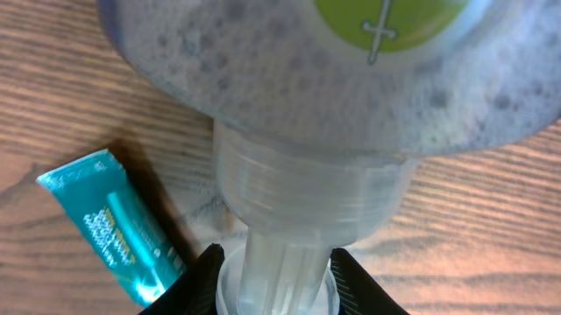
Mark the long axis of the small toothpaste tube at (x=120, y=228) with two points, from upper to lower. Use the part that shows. (x=73, y=160) and (x=165, y=292)
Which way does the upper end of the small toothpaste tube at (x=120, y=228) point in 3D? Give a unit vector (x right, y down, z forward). [-0.42, -0.87, -0.25]
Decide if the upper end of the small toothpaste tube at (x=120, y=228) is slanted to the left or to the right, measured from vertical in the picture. left
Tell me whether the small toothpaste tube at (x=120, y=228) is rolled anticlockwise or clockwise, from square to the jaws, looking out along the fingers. anticlockwise
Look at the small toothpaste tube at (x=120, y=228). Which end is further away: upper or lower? lower
